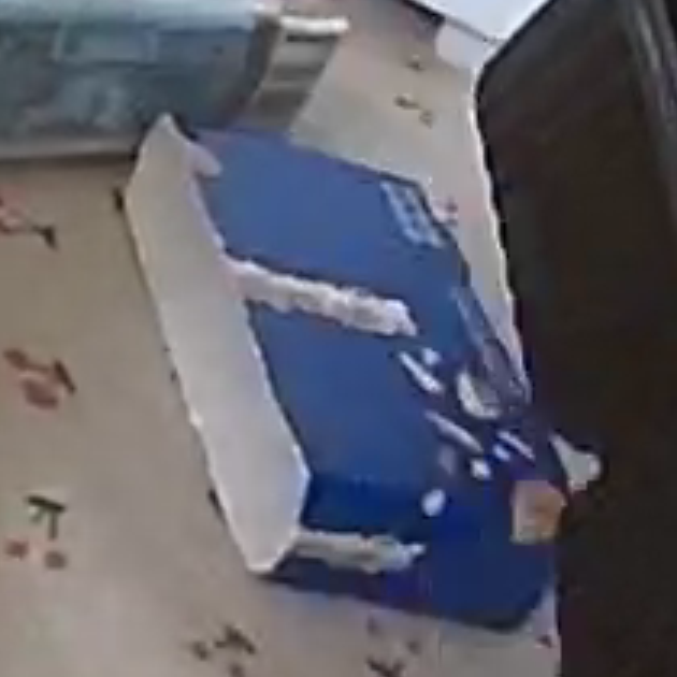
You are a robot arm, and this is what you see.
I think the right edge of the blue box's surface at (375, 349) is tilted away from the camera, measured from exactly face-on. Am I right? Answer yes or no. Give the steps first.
Normal (right, down, forward): [0.47, -0.72, -0.50]
Result: yes
